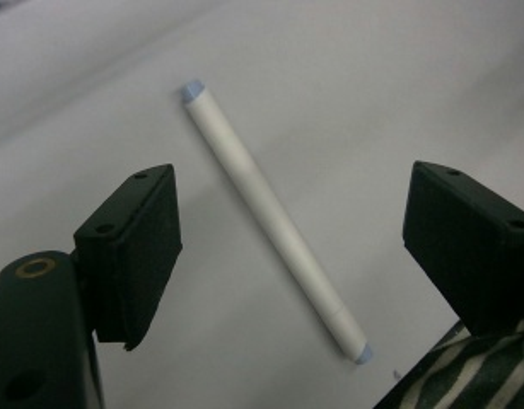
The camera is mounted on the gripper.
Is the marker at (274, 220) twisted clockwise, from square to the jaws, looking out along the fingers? no
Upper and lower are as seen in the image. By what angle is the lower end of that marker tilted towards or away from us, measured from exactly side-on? 5 deg away
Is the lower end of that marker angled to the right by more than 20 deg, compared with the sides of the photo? yes
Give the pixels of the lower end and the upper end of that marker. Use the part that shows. (364, 363) and (188, 83)
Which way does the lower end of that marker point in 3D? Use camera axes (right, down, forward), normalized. x=0.53, y=0.85, z=0.02
